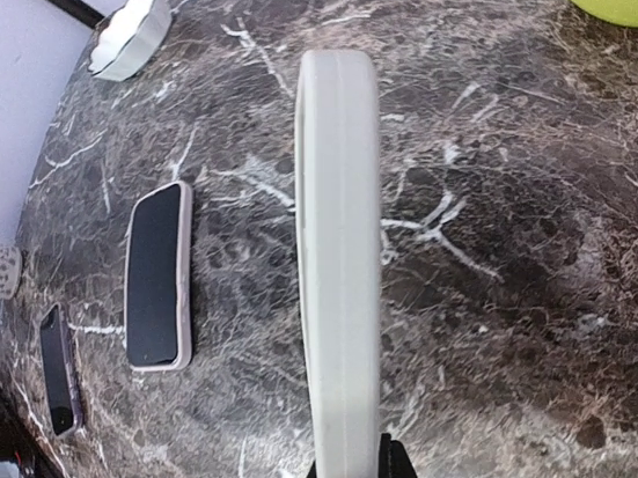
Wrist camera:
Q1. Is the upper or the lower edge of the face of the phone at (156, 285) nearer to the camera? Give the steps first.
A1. Normal (right, down, forward): (-0.50, -0.26, -0.83)
Result: the lower edge

